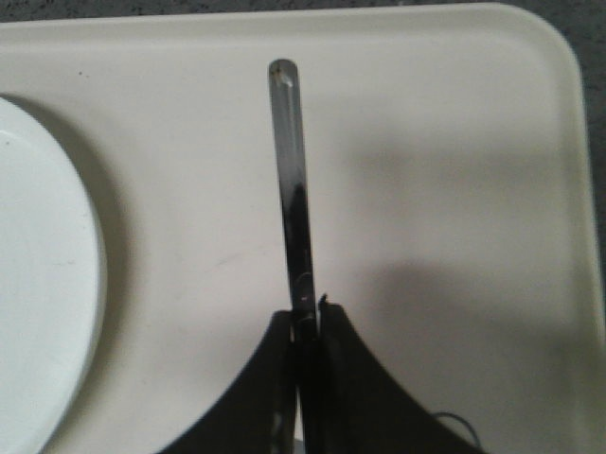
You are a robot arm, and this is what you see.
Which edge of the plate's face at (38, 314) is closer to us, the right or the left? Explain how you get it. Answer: Normal (right, down, forward): x=-0.27, y=-0.17, z=-0.95
Result: right
